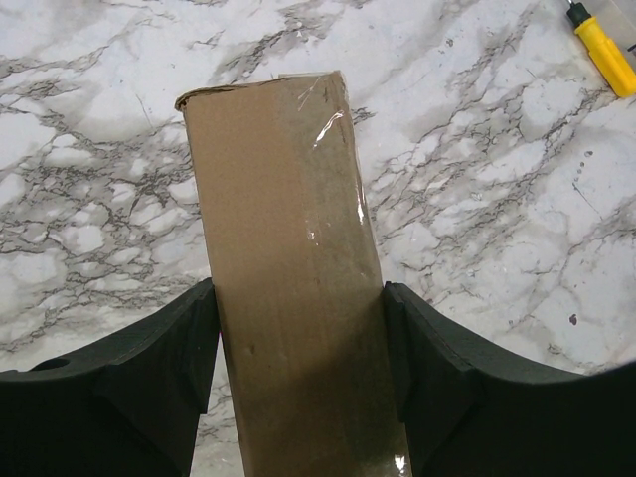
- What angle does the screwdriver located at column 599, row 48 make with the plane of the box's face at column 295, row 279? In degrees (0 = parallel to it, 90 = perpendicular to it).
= 3°
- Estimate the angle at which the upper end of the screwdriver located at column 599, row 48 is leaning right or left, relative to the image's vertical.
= 32° left
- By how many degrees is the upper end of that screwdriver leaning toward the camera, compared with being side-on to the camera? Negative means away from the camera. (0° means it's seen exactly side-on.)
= -1
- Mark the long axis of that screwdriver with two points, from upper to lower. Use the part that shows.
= column 569, row 0 and column 630, row 95
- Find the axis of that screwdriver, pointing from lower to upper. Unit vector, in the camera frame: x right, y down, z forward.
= x=-0.54, y=-0.84, z=0.01
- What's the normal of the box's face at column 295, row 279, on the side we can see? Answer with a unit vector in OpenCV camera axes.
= x=0.08, y=-0.13, z=-0.99
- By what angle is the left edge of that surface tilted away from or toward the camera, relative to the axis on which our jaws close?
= 5° toward
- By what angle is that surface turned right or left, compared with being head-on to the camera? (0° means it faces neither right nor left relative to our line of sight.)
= 1° right
